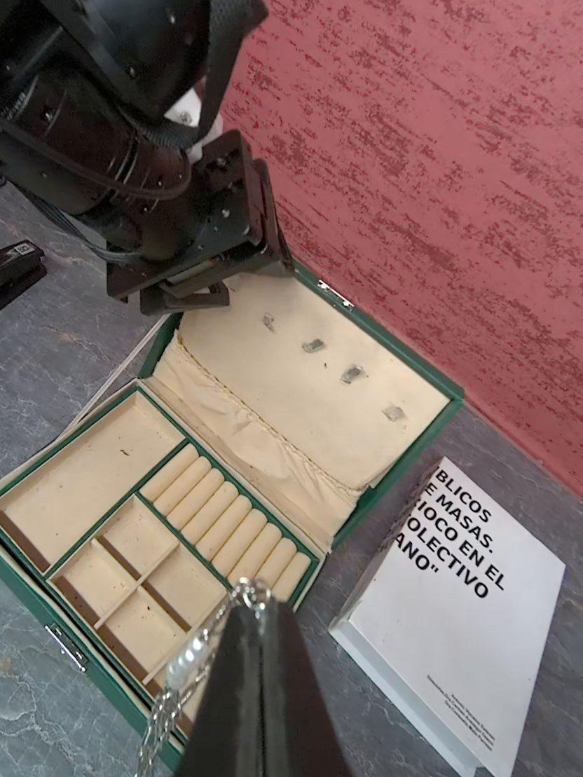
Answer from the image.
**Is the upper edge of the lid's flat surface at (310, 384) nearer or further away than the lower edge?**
nearer

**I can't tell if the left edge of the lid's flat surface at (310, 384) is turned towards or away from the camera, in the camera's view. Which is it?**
away

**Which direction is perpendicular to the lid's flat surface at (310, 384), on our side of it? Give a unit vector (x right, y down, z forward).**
(-0.38, 0.27, -0.88)

